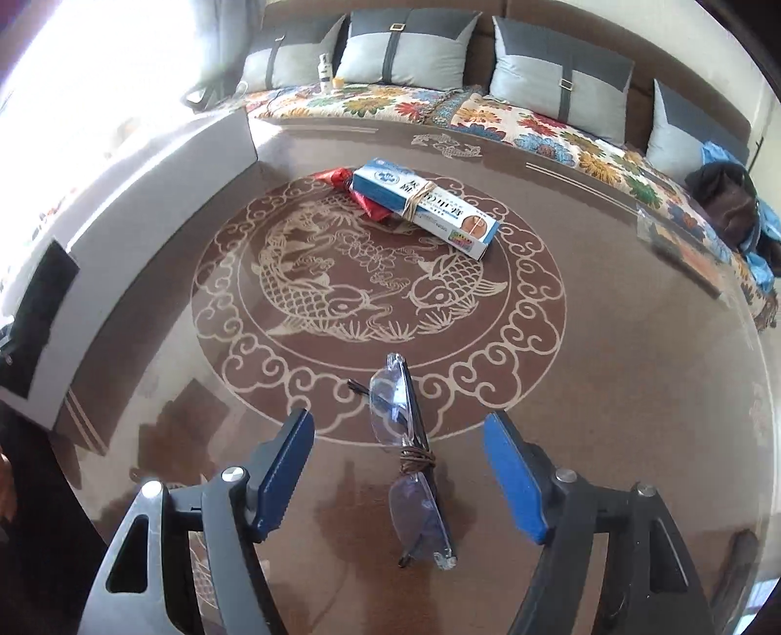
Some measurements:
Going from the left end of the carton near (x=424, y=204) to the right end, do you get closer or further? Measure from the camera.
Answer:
closer
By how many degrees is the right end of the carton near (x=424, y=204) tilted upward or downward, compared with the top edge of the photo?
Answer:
downward by 30 degrees
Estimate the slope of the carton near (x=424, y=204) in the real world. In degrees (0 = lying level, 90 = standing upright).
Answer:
12 degrees
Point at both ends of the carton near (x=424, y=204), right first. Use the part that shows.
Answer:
(x=490, y=244) and (x=355, y=168)
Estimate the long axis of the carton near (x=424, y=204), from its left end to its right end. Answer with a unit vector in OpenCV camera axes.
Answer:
[0.82, 0.55, -0.13]
